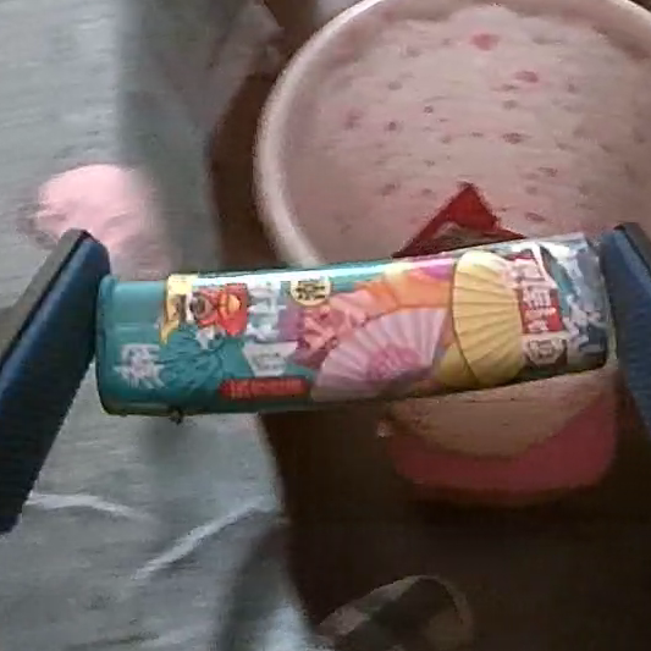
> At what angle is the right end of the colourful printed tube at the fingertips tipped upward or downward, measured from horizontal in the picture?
up by 7°
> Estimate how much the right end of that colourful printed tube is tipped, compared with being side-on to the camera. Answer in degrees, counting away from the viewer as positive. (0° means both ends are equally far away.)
4
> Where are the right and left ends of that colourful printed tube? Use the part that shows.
(604,295) and (95,355)
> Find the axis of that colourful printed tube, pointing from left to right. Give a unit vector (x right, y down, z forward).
x=0.99, y=-0.11, z=0.03
